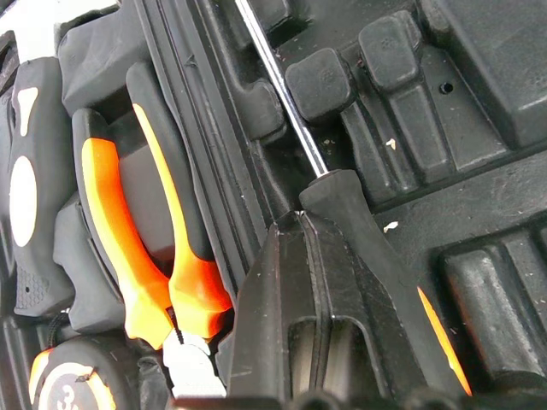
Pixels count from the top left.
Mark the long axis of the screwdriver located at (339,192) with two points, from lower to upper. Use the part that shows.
(455,395) and (231,3)

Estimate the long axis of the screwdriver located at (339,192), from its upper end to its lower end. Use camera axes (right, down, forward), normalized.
[0.43, 0.86, -0.27]

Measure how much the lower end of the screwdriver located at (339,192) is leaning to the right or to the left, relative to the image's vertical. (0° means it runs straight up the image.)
30 degrees to the right

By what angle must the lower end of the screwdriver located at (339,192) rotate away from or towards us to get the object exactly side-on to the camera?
turn it 18 degrees away from us

